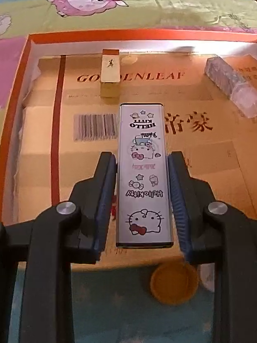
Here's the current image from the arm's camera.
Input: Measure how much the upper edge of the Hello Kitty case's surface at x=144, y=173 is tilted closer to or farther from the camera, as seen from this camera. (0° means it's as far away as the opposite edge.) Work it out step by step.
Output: Normal (right, down, forward): (-0.03, -0.34, -0.94)
Result: Farther from the camera by 20 degrees.
